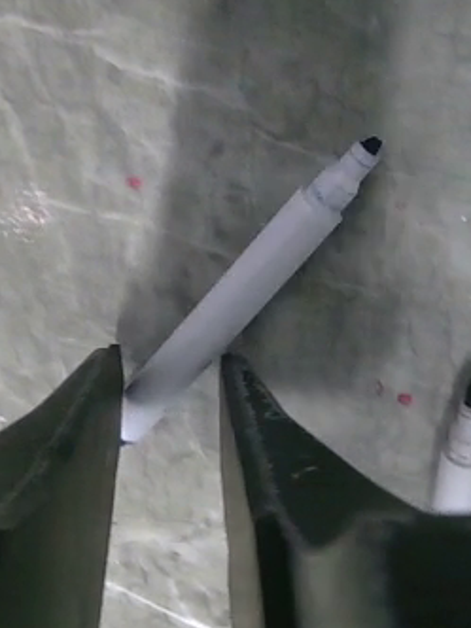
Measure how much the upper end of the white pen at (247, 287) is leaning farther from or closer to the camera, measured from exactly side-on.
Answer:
26 degrees closer to the camera
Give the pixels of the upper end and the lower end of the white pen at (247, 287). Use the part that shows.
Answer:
(379, 139) and (116, 433)
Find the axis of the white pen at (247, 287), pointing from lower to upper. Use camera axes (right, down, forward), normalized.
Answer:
x=0.60, y=-0.67, z=-0.44
